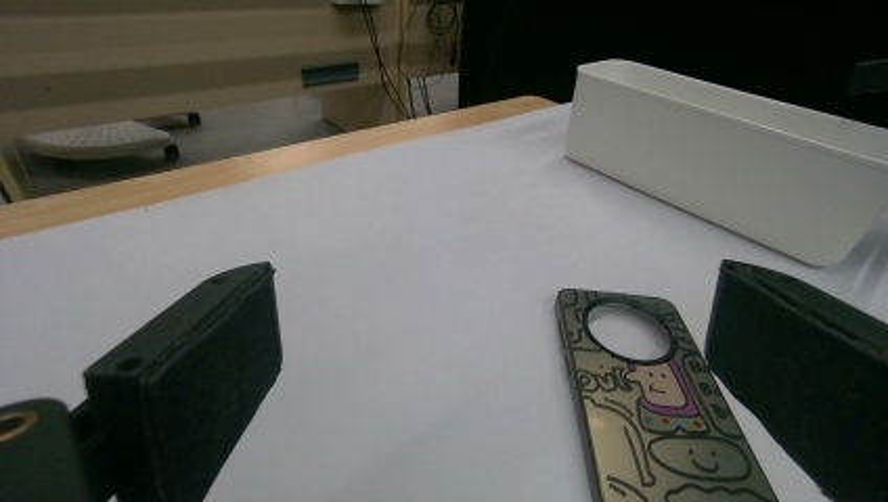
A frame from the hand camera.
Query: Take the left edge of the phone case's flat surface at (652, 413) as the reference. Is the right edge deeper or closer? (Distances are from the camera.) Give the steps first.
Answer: Normal (right, down, forward): (0.07, -0.82, -0.57)
Result: deeper
